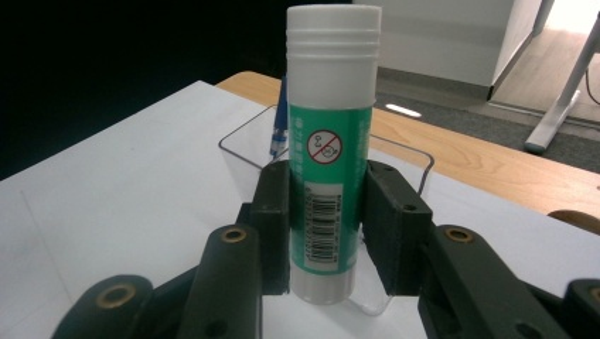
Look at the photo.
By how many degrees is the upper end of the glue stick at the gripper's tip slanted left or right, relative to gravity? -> 9 degrees right.
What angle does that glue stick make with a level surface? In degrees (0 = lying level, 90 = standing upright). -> 68 degrees.
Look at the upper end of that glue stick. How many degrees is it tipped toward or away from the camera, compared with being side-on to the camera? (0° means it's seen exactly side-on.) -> 24 degrees toward.
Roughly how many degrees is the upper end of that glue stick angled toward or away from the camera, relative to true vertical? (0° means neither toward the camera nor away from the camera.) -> 20 degrees away.
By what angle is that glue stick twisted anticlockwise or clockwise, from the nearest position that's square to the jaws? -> 0 degrees.
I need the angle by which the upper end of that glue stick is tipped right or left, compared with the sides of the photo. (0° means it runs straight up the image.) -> 2 degrees right.
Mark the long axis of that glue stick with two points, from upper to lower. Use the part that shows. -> column 331, row 4 and column 319, row 303
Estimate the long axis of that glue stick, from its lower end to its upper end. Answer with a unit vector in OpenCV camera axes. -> (0.01, -0.93, -0.37)
